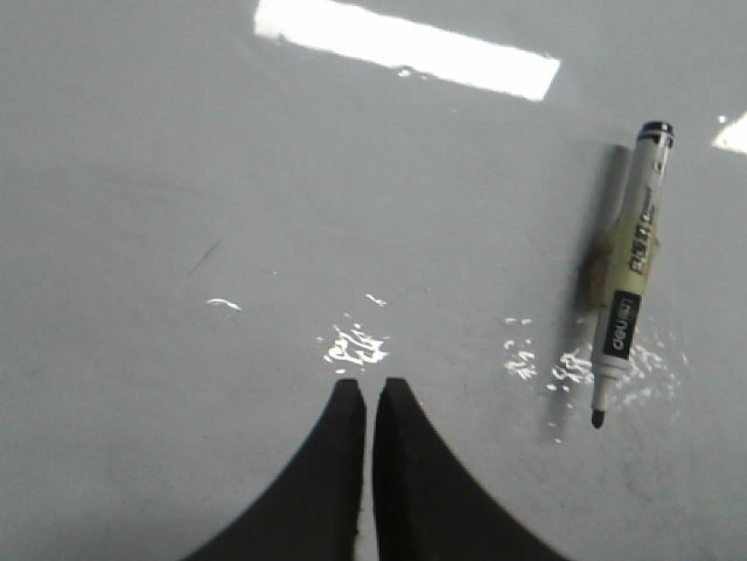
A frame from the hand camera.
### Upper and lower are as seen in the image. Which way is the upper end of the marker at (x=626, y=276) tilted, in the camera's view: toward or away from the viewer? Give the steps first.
Ends: upper (x=659, y=121); lower (x=595, y=427)
Axis, lower to upper (right, down, forward): (0.25, -0.96, 0.08)
Result: away

